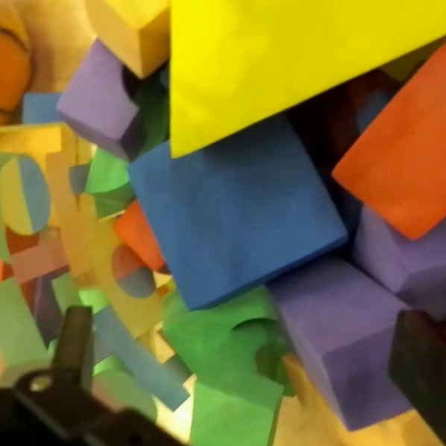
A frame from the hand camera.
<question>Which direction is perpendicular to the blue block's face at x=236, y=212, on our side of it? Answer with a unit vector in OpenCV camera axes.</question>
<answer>x=-0.21, y=-0.12, z=-0.97</answer>
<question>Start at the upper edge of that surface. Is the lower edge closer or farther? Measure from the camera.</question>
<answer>closer</answer>
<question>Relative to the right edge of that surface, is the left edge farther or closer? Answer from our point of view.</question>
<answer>farther</answer>
